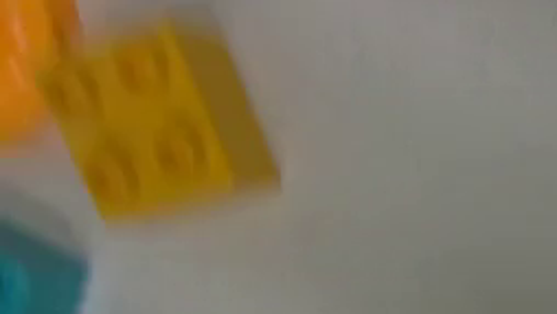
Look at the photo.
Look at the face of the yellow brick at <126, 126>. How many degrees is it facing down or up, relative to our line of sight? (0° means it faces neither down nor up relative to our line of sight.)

1° down

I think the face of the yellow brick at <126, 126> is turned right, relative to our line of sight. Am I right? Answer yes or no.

no

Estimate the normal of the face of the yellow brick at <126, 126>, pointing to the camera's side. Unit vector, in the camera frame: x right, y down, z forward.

[-0.47, 0.01, -0.88]

